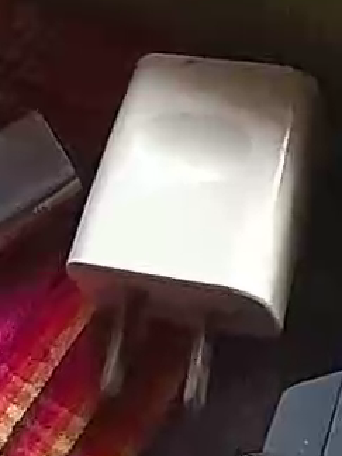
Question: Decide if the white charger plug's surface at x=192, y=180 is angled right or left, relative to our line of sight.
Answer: Left.

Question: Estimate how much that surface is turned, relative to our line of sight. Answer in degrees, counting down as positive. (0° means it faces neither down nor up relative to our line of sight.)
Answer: -31

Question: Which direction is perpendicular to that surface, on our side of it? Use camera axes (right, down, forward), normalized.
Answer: x=-0.24, y=-0.45, z=-0.86

